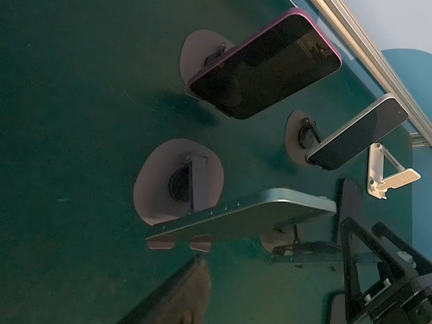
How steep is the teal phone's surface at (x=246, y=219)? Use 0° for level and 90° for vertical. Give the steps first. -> Normal (right, down, forward): x=-0.10, y=0.92, z=-0.38
Up: x=0.52, y=-0.04, z=-0.86
Result: 77 degrees
